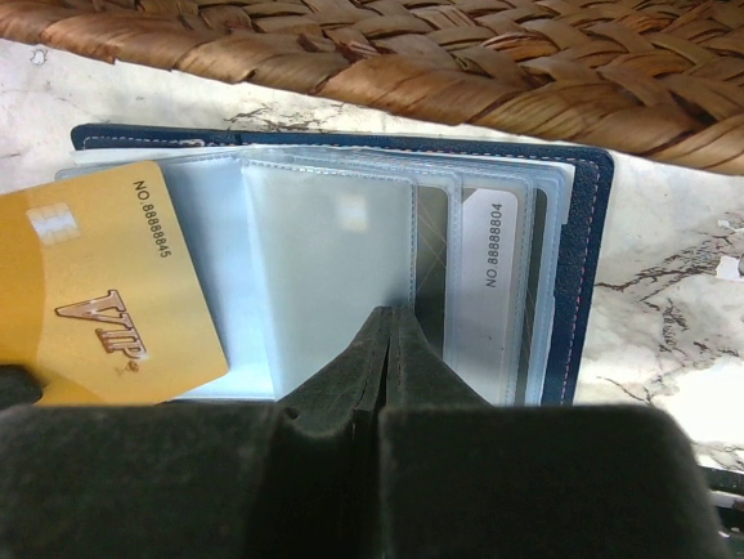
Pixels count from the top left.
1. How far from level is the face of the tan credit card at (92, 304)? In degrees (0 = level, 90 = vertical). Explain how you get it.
Normal (right, down, forward): (0.61, 0.30, -0.73)
Up: (-0.30, 0.49, -0.81)
Result: 56 deg
